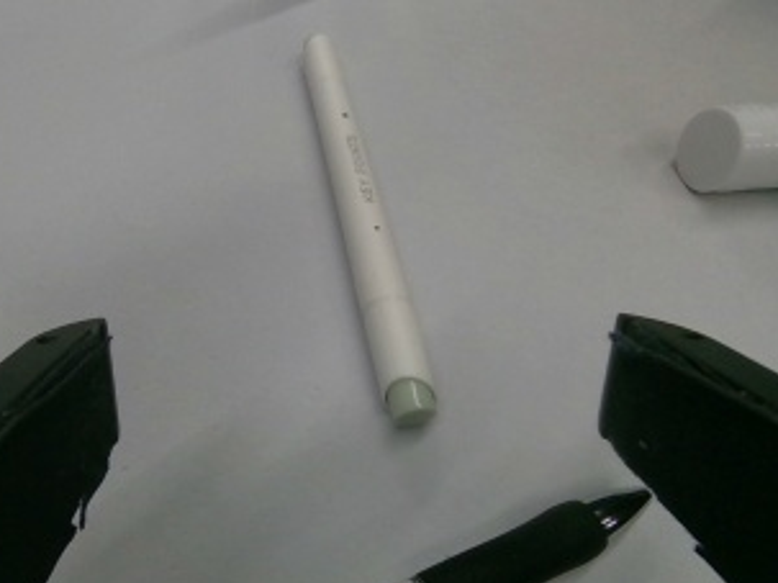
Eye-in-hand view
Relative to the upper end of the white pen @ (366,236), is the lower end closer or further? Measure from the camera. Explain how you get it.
Ends: lower (416,424); upper (313,35)
Axis, upper to lower (right, down, forward): [0.22, 0.81, -0.54]
Result: closer

